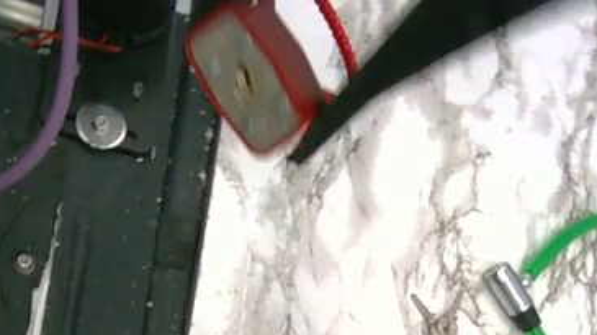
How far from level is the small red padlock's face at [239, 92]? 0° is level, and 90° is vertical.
51°
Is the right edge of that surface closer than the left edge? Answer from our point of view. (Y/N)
Y
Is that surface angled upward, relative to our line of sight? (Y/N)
N
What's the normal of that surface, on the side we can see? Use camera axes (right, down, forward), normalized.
(-0.20, 0.27, -0.94)
